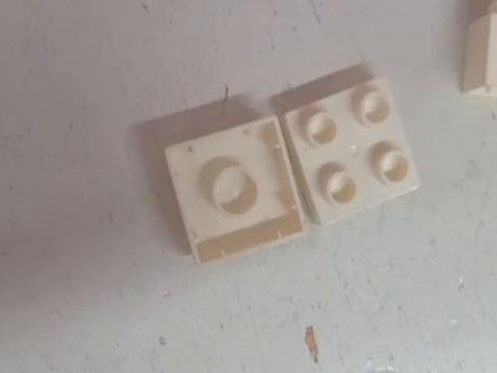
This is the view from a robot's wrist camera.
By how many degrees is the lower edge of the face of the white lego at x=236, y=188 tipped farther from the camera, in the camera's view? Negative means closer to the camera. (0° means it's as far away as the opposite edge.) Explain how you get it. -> Normal (right, down, forward): x=0.19, y=0.02, z=-0.98
Result: 2
